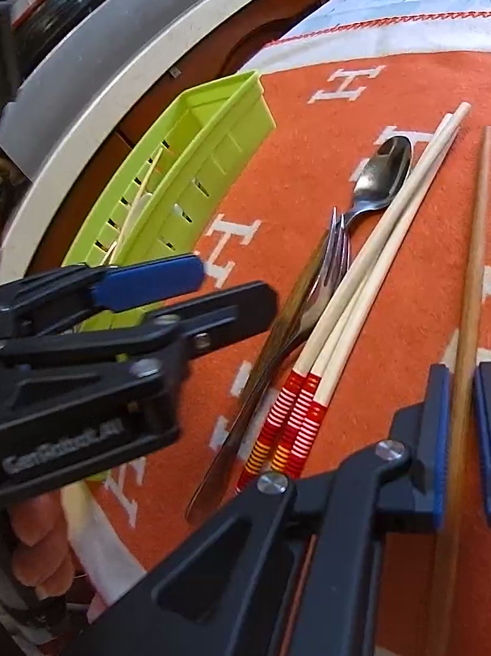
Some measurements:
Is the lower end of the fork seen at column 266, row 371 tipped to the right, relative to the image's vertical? Nope.
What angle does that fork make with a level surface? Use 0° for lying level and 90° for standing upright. 5°.
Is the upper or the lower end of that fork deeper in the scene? The lower end.
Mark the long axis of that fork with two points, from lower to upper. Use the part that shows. column 196, row 524 and column 355, row 223
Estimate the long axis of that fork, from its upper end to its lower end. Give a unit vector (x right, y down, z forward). (-0.51, 0.85, 0.13)
